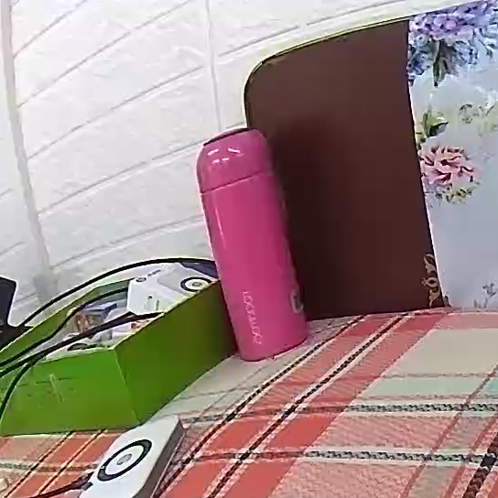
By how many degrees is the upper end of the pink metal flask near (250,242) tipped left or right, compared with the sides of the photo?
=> 12° left
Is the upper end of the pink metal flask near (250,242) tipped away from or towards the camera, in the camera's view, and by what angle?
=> 4° towards
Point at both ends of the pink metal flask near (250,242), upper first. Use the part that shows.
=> (229,130) and (277,354)
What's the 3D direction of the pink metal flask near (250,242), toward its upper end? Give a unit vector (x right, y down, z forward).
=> x=-0.28, y=-0.96, z=-0.08
